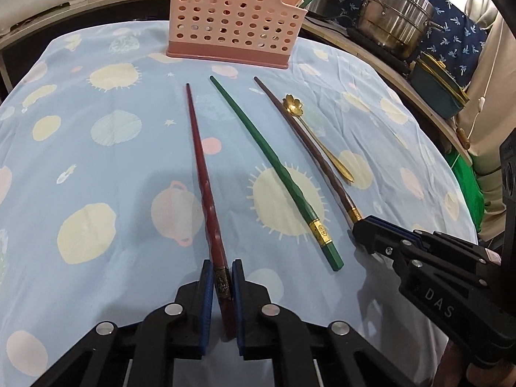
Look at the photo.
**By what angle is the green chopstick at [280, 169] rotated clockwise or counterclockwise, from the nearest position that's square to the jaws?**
30° counterclockwise

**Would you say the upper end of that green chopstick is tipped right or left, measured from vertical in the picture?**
Left

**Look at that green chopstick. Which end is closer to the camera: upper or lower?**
The lower end

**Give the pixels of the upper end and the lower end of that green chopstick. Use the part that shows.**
[210, 76] and [339, 269]

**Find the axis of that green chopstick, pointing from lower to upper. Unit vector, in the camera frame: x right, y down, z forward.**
x=-0.46, y=-0.80, z=0.39

